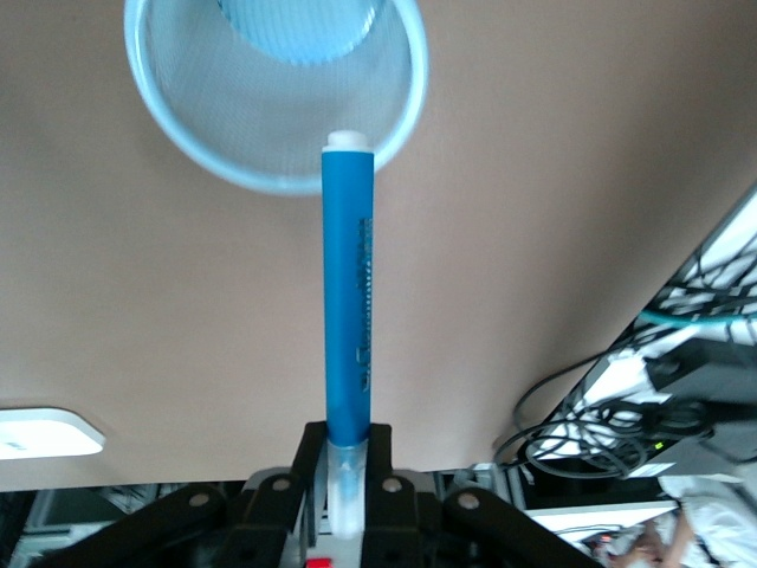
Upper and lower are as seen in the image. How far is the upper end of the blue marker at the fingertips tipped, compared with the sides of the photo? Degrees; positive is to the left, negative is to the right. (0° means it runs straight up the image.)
-1
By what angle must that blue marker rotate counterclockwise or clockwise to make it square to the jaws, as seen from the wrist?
turn it 2 deg CCW
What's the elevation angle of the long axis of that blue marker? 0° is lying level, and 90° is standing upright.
37 deg
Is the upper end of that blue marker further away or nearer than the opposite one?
nearer
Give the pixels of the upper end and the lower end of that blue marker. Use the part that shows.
x=350, y=131 and x=346, y=537
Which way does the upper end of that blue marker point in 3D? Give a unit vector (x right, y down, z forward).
x=0.03, y=-0.97, z=-0.26
